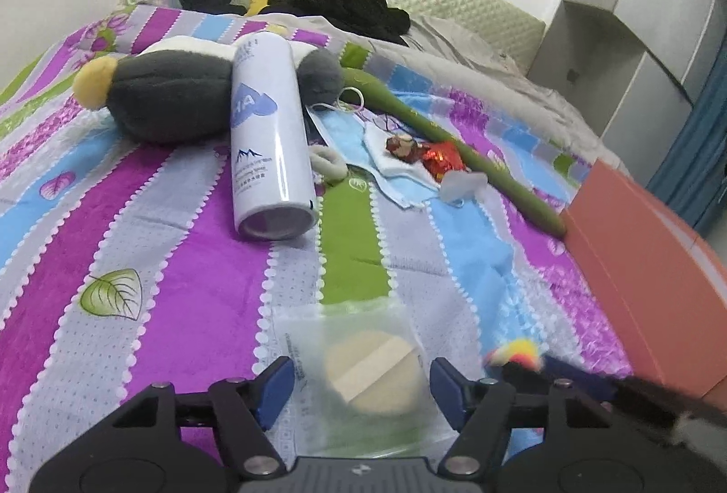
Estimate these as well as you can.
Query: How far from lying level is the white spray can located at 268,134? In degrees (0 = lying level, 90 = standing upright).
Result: 27 degrees.
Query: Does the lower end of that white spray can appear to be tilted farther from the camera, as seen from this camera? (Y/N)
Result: N
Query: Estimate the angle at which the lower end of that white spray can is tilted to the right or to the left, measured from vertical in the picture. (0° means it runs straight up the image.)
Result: 4 degrees to the right.
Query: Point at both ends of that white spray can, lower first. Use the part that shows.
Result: 278,240 and 265,31
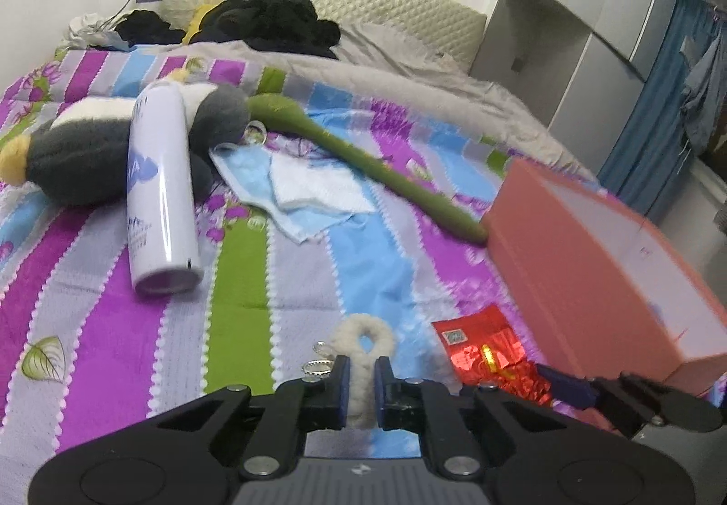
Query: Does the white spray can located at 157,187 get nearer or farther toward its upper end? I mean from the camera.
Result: Farther.
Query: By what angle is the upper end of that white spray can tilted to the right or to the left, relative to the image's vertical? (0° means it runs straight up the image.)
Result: 2 degrees to the left.
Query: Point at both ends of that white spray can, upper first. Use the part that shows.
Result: 160,80 and 167,293
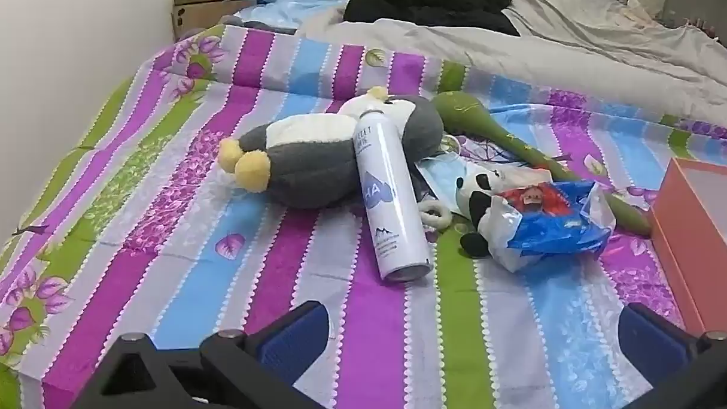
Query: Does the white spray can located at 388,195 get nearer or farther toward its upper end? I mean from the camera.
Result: Farther.
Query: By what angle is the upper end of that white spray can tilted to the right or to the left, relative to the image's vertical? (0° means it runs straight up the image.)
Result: 12 degrees to the left.
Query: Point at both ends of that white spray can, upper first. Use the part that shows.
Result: 370,108 and 408,281
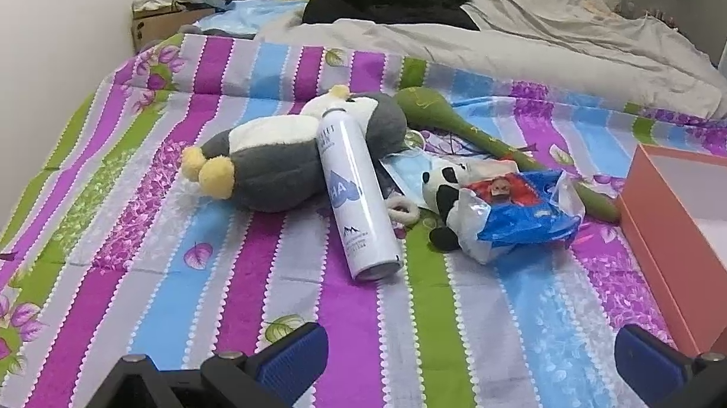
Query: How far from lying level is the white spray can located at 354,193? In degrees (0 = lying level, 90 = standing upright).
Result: 24 degrees.
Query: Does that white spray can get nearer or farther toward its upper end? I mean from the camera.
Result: Farther.
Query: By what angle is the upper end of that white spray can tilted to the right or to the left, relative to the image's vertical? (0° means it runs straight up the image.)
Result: 16 degrees to the left.
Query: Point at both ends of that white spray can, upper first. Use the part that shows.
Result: 331,108 and 380,278
